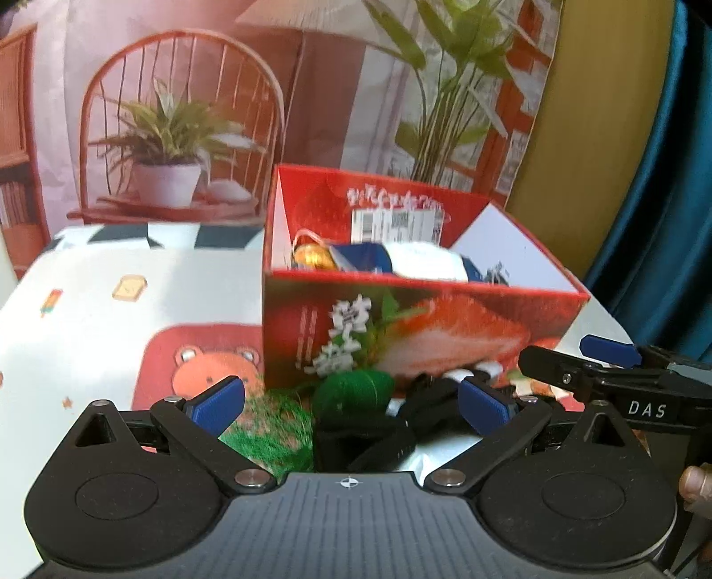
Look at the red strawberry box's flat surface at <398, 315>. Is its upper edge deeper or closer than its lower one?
closer

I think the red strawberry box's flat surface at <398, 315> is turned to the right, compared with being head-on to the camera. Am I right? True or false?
true

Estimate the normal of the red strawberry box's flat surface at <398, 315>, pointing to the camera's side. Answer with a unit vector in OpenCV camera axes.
[0.16, 0.60, -0.78]

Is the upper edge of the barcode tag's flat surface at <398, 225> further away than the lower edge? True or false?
false

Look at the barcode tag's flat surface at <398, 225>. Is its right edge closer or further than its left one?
further

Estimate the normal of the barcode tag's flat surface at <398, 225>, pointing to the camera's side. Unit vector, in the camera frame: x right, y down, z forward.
[0.19, 0.52, -0.83]

